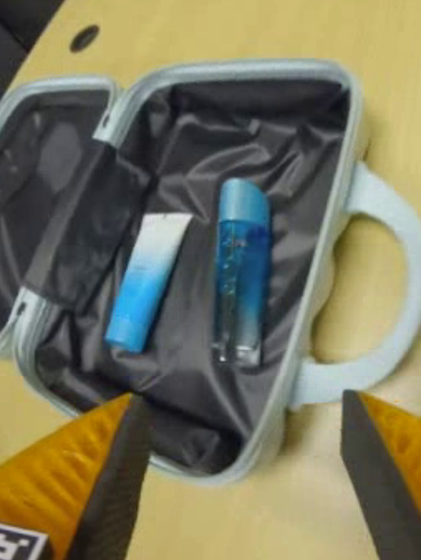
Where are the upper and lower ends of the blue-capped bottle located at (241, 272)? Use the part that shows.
(246, 179) and (236, 365)

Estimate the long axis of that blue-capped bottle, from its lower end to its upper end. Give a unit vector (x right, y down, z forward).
(0.06, -0.99, 0.15)

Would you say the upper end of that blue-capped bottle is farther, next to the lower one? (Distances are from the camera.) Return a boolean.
True

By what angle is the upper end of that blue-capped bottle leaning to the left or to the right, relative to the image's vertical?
Right by 3°

